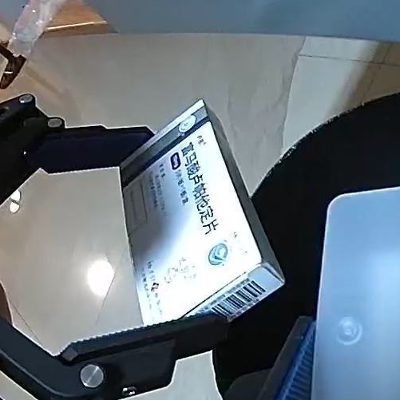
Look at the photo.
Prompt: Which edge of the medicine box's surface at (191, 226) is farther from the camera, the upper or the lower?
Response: the upper edge

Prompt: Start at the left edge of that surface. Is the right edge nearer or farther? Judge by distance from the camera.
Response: nearer

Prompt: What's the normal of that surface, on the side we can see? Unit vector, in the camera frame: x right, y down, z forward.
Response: [-0.58, -0.49, -0.65]

